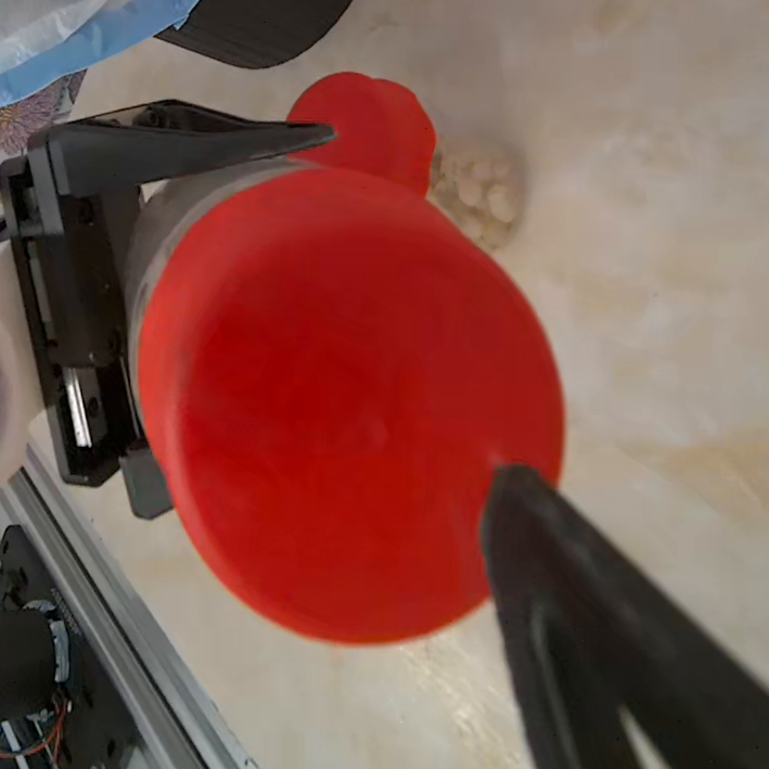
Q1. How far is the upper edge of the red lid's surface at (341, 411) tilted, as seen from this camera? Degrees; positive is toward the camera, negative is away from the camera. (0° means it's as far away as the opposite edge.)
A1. 15

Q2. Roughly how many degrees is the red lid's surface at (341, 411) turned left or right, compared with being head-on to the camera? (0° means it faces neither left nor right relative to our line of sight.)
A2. 12 degrees right

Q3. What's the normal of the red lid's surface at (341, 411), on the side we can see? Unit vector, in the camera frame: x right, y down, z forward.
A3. (0.26, 0.22, -0.94)

